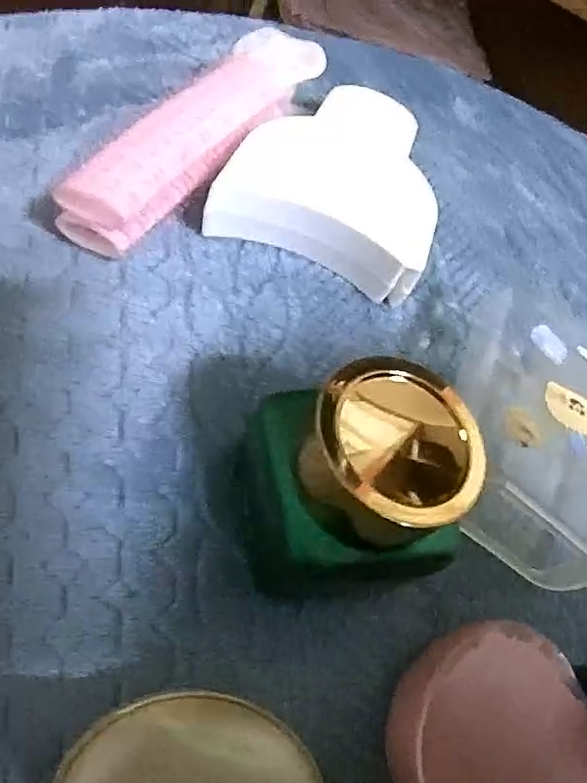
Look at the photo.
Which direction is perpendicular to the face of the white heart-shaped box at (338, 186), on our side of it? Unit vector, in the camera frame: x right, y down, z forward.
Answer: (0.29, -0.42, -0.86)
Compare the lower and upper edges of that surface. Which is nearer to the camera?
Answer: the lower edge
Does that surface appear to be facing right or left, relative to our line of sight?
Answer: right
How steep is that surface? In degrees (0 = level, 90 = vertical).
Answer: 2 degrees
